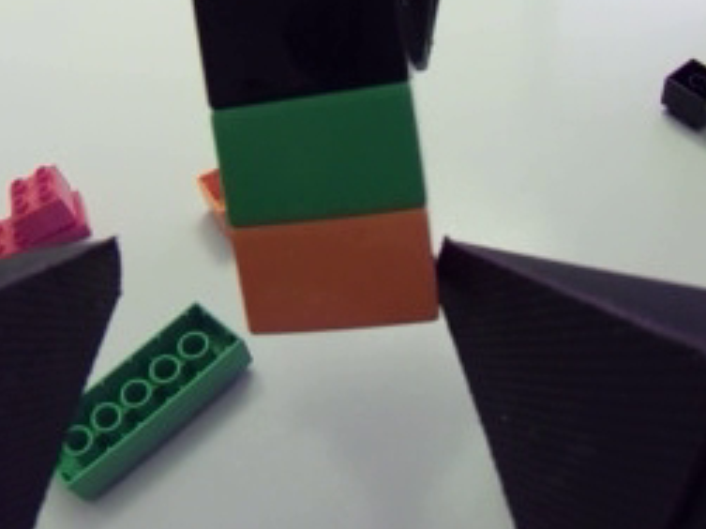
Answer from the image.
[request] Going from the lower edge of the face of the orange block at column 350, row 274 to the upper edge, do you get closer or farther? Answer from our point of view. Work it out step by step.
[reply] Normal (right, down, forward): [-0.02, 0.39, -0.92]
Result: Closer
